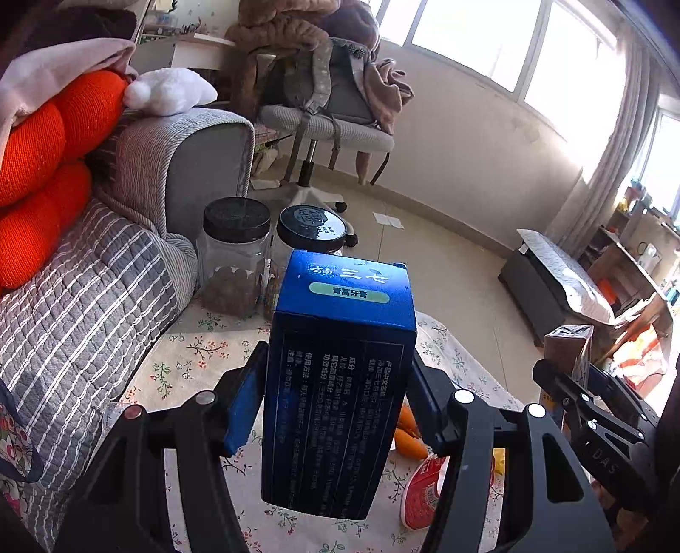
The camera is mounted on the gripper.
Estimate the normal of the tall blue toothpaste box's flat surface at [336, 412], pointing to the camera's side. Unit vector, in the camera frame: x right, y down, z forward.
[0.03, -0.01, -1.00]
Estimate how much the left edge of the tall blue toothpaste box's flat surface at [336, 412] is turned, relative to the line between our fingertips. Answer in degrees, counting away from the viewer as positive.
0
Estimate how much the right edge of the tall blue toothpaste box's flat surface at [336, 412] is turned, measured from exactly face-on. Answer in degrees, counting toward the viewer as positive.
-1
